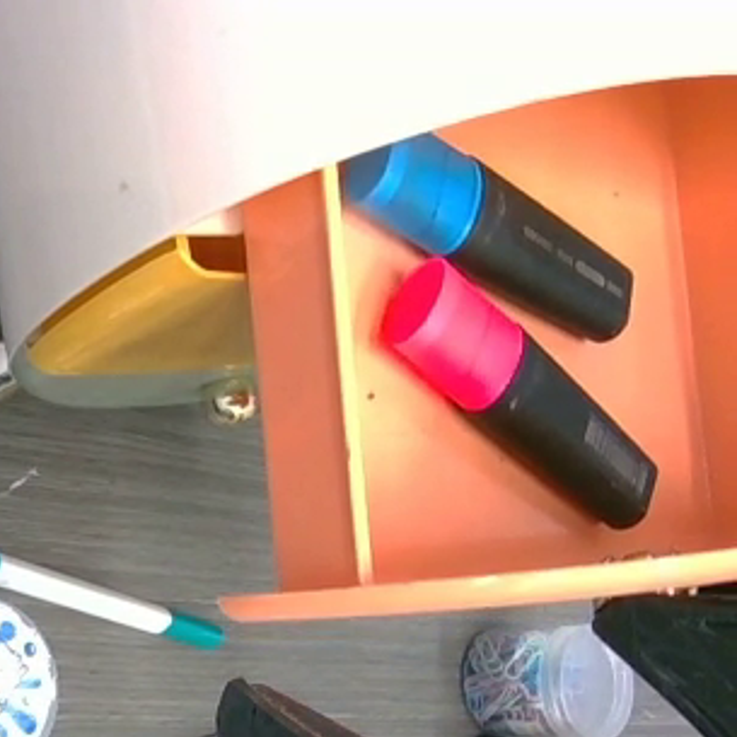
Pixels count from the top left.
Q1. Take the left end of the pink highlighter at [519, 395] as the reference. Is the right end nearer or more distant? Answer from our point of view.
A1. more distant

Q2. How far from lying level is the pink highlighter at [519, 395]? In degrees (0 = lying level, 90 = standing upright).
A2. 1 degree

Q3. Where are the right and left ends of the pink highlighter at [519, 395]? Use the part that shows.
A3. [649, 514] and [399, 286]

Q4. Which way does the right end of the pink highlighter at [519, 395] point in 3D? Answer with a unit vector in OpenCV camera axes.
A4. (0.62, 0.56, 0.54)

